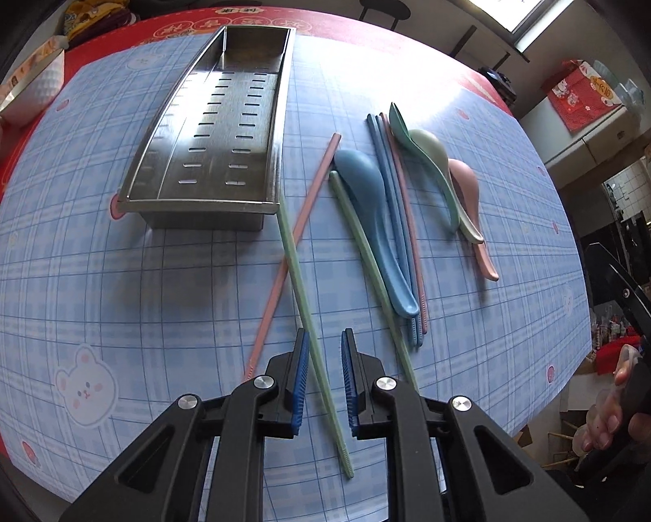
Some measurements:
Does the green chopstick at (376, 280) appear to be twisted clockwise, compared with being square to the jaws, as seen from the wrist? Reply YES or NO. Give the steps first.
Ends: upper (331, 171); lower (415, 391)
Axis, lower to upper (right, down, forward): x=-0.34, y=-0.92, z=0.19
Fingers: x=-0.02, y=-0.23, z=0.97
Result: NO

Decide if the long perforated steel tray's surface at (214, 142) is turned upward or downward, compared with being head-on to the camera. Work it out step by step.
Normal (right, down, forward): x=0.28, y=-0.30, z=-0.91
Result: Up.

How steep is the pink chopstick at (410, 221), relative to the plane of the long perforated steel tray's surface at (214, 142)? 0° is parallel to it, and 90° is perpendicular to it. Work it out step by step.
Ends: lower (425, 333); upper (383, 112)
Axis, upper to lower (right, down, forward): x=0.05, y=0.95, z=-0.29
Other normal: x=0.28, y=-0.30, z=-0.91
Result: 0°.

